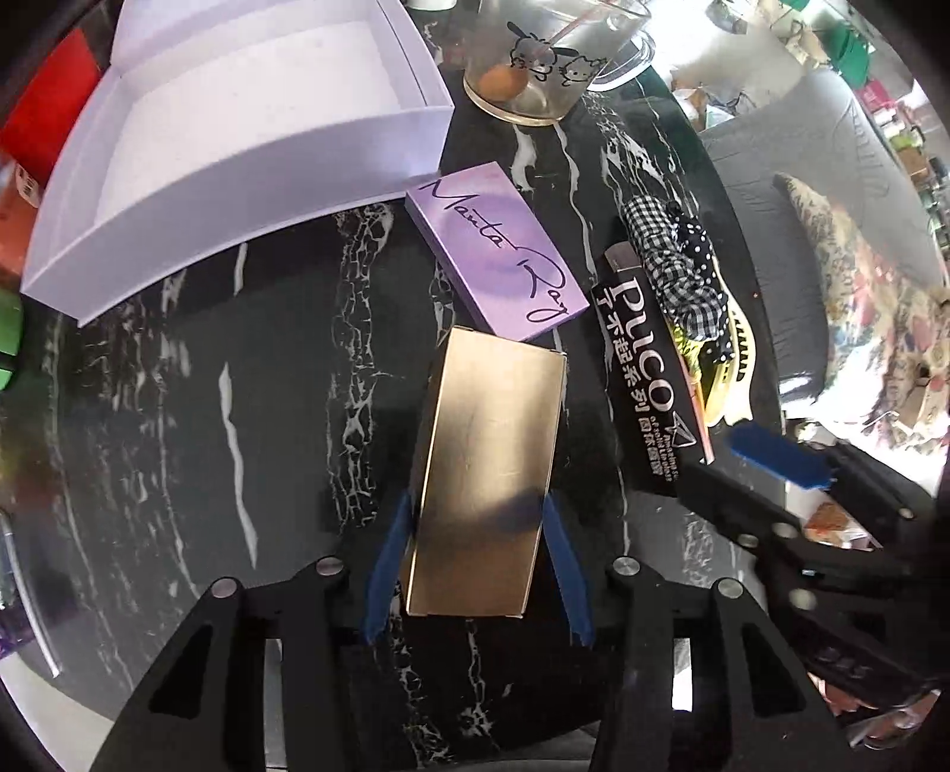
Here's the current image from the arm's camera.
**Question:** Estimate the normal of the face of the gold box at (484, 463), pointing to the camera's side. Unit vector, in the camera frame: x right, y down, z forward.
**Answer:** (0.24, -0.15, -0.96)

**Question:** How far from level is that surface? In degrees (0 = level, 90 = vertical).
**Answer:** 1°

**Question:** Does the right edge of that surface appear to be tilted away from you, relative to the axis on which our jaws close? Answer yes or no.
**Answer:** Yes

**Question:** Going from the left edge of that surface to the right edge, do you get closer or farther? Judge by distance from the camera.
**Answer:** Farther

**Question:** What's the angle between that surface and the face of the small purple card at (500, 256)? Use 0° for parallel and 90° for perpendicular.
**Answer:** 2°

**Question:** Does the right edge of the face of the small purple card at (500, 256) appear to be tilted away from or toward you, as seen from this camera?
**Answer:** Away

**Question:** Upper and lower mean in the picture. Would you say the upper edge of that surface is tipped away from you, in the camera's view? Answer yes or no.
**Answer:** Yes

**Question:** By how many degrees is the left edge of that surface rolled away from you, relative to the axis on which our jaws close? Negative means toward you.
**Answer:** -12

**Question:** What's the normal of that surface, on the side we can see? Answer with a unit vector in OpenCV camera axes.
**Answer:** (0.22, -0.12, -0.97)

